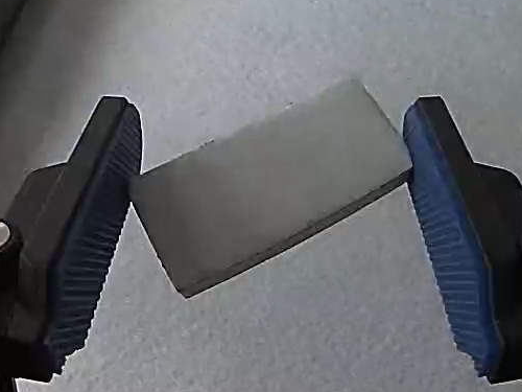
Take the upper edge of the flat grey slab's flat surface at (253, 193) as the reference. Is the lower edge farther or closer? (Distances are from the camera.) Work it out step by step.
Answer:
Normal (right, down, forward): (-0.01, -0.38, -0.93)
Result: closer
